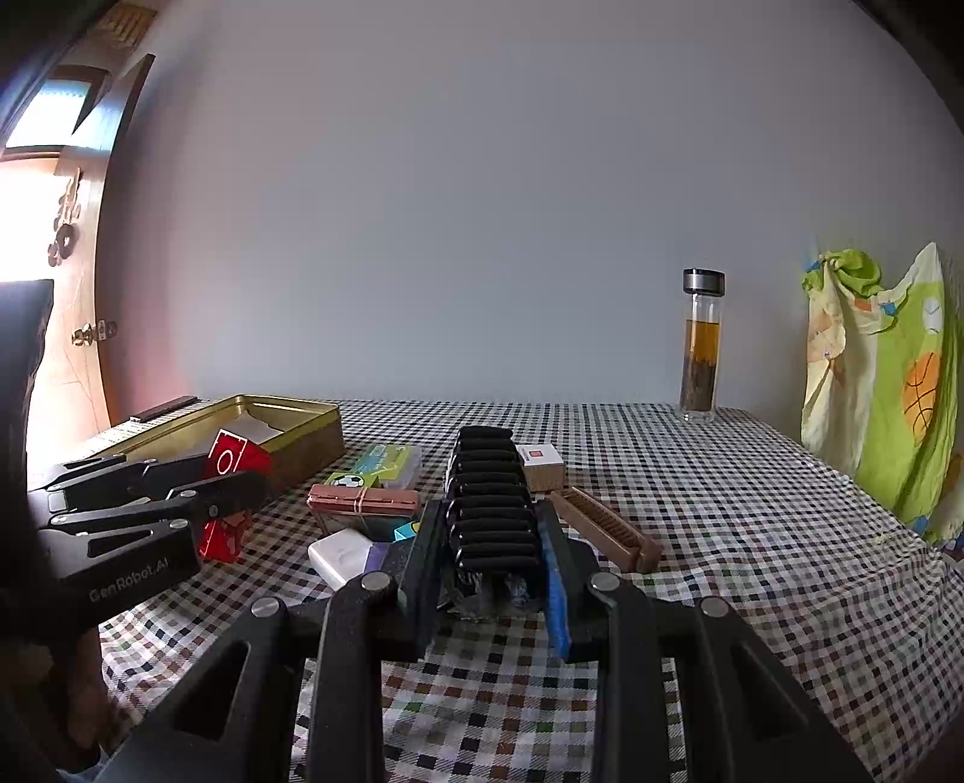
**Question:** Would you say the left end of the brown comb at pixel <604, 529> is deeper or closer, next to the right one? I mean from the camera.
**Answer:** deeper

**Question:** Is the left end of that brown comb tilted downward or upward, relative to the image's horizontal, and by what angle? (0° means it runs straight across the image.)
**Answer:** upward by 38°

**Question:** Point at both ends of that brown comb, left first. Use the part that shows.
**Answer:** <553, 489> and <654, 569>

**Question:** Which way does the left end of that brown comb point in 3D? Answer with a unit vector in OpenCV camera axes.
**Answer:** (-0.38, -0.22, 0.90)

